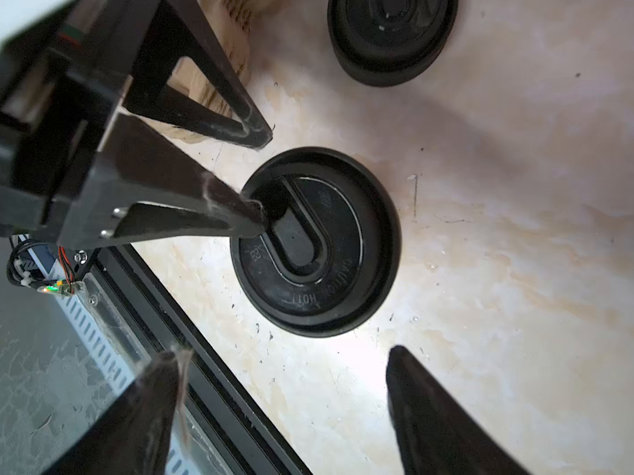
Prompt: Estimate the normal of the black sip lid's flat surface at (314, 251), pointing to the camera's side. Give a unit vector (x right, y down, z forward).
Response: x=-0.23, y=0.12, z=-0.96

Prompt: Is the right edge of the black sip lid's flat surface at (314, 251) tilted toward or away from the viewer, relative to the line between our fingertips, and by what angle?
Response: 21 degrees toward the viewer.

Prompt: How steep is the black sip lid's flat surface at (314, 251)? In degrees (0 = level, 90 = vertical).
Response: 3 degrees.

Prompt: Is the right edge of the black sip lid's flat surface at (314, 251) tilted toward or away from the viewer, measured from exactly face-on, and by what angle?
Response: 14 degrees toward the viewer.

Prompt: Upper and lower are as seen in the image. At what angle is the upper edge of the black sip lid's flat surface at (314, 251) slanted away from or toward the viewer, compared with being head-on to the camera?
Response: 10 degrees toward the viewer.

